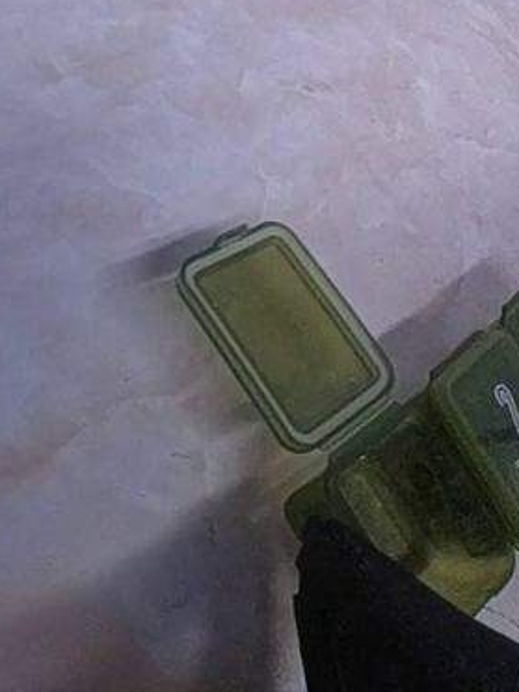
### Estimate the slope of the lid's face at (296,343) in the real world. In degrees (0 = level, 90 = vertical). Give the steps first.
Normal (right, down, forward): (0.36, -0.37, -0.86)
Up: (0.39, -0.39, -0.83)
Result: 2 deg

